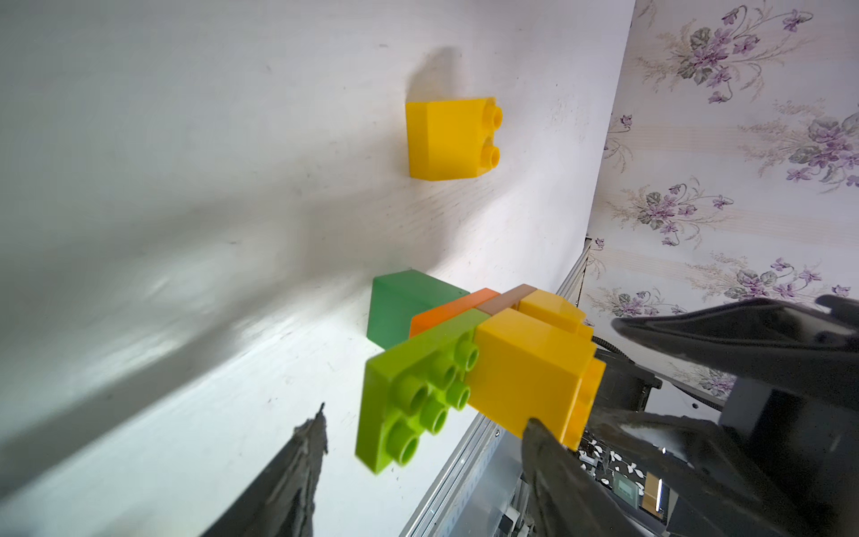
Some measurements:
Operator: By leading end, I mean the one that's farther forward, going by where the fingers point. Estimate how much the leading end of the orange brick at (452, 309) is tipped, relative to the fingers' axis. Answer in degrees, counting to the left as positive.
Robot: -48
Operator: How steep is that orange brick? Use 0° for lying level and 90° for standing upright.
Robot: 9 degrees
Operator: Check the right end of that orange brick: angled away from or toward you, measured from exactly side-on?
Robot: Away
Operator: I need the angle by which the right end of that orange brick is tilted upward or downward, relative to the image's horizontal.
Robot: Up by 23 degrees
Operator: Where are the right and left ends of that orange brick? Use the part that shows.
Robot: (497, 290) and (406, 329)
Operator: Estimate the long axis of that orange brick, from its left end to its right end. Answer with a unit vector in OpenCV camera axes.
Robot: [0.72, -0.19, 0.67]
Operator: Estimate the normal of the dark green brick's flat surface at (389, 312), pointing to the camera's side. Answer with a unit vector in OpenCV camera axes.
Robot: [-0.46, 0.16, -0.87]
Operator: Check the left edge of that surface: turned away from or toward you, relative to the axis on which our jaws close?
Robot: Away
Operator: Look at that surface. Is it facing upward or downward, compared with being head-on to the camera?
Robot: Down
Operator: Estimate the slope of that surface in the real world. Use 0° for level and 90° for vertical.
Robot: 81 degrees
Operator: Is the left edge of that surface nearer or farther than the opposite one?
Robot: Farther
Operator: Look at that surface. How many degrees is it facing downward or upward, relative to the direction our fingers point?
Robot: Up by 17 degrees
